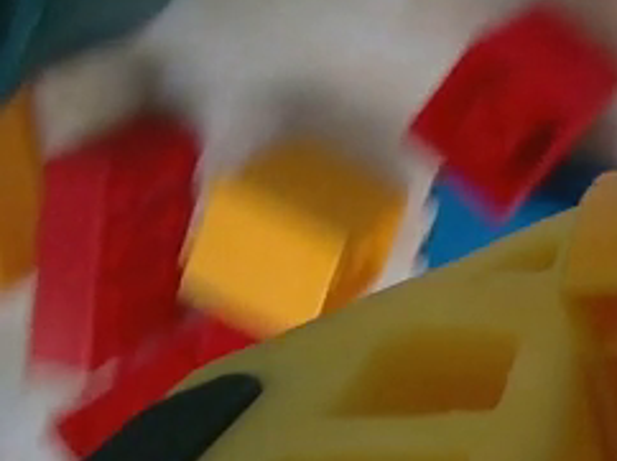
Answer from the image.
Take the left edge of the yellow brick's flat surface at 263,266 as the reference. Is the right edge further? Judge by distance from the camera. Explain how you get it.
Normal (right, down, forward): (-0.54, 0.39, -0.75)
Result: No.
